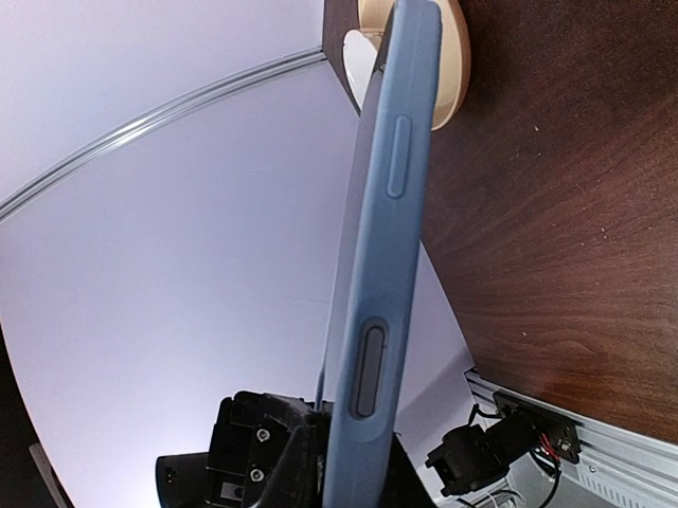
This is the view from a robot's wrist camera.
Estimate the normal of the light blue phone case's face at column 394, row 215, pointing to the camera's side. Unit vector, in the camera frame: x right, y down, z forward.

x=-0.05, y=-0.16, z=-0.99

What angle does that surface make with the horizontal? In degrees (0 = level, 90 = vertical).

84 degrees.

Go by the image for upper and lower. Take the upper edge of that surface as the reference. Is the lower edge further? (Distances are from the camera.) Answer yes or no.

No.

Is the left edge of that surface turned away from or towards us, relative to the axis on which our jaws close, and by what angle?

Away from us by 1 degree.

